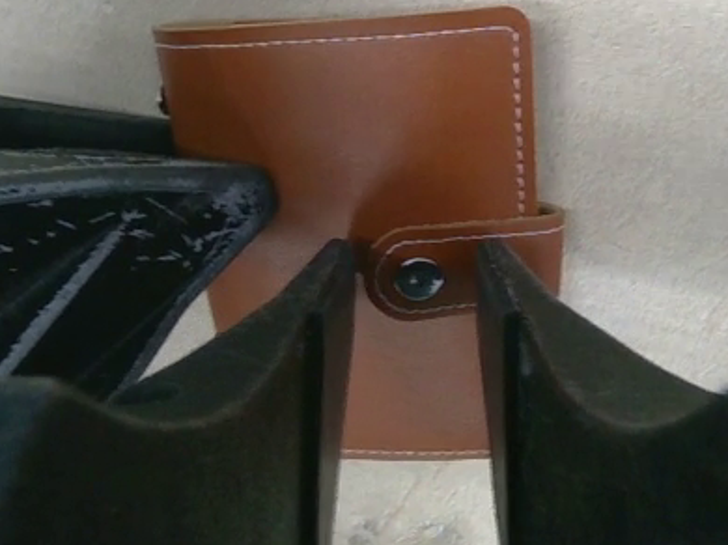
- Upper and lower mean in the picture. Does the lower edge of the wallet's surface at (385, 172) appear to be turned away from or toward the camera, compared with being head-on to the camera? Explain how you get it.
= Normal (right, down, forward): x=-0.19, y=0.48, z=-0.86
Result: away
